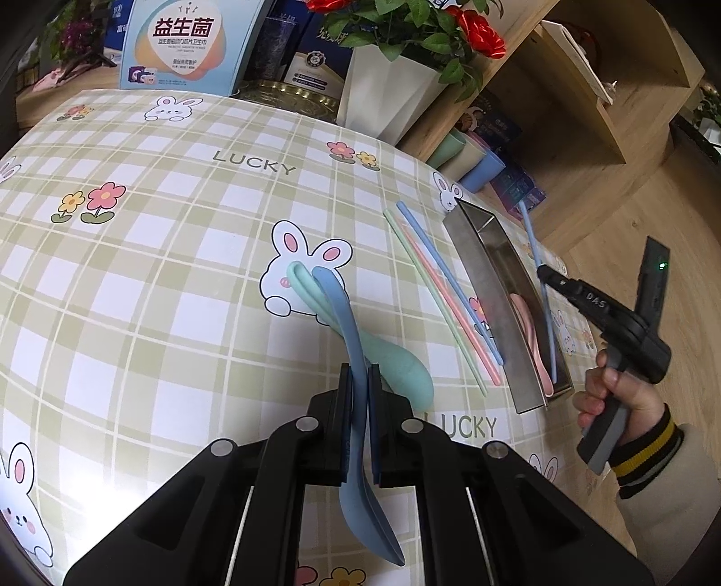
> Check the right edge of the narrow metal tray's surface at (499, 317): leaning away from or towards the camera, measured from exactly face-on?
Towards the camera
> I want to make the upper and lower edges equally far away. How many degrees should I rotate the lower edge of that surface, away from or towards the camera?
Turn it 4 degrees towards the camera
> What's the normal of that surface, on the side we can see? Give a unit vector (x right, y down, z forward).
[-0.93, 0.01, -0.37]
